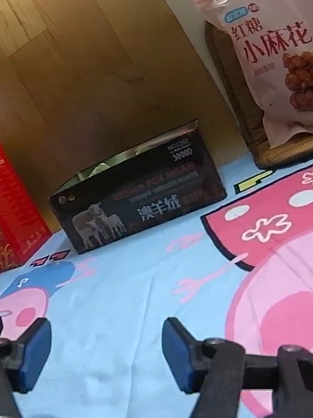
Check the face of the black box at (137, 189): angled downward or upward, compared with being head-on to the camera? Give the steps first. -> Normal (right, down, forward): x=-0.12, y=0.35, z=-0.93
Result: Down
